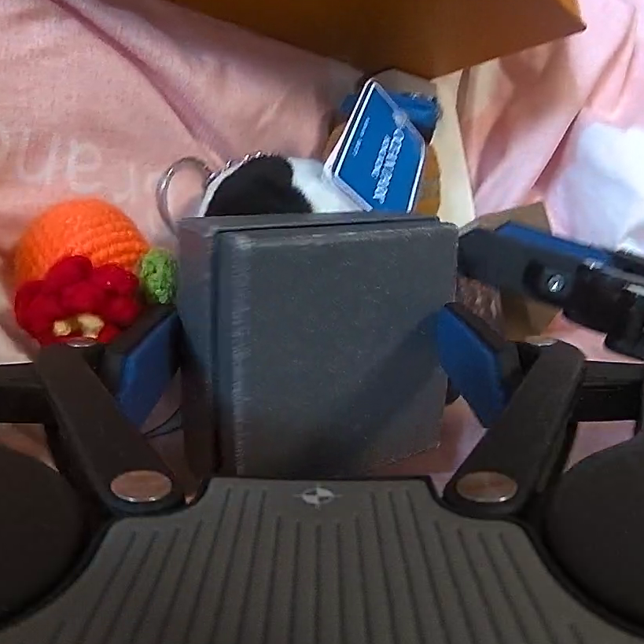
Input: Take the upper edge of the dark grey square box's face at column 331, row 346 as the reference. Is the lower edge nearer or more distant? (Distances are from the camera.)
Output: more distant
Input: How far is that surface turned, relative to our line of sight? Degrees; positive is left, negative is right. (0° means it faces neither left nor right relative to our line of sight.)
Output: -28
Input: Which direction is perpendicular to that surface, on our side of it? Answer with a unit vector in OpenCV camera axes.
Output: [0.43, 0.23, -0.87]
